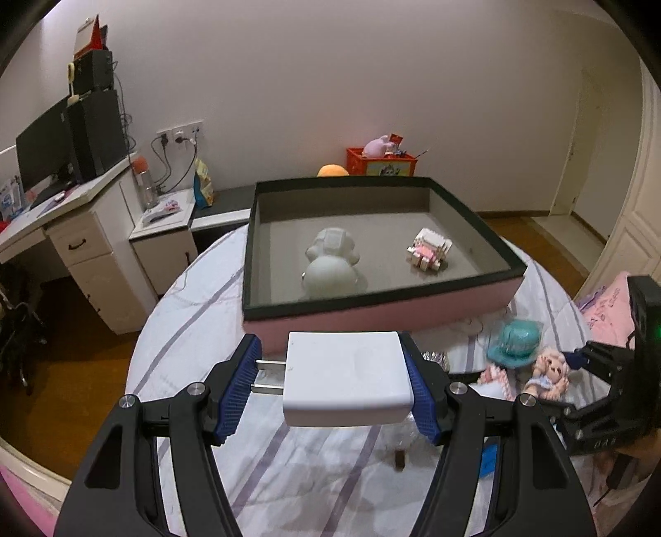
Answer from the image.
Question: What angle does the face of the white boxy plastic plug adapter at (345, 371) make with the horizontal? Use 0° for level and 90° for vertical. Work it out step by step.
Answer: Normal (right, down, forward): x=0.02, y=-0.82, z=-0.57
Up: x=0.03, y=-0.75, z=-0.66
Result: 6 degrees

